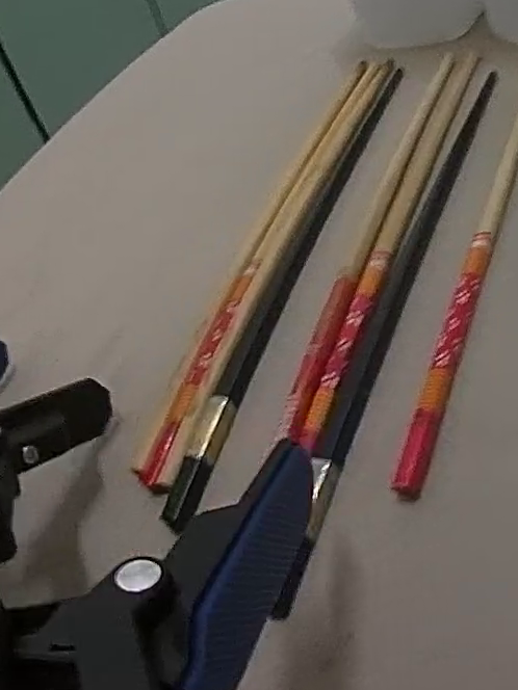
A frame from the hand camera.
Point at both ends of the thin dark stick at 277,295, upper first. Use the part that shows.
400,69 and 174,530
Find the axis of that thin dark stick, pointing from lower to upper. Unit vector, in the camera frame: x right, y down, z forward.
(0.37, -0.76, 0.53)
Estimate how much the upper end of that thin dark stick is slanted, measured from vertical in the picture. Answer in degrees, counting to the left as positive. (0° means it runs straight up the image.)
-26
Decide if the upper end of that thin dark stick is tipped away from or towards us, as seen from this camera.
away
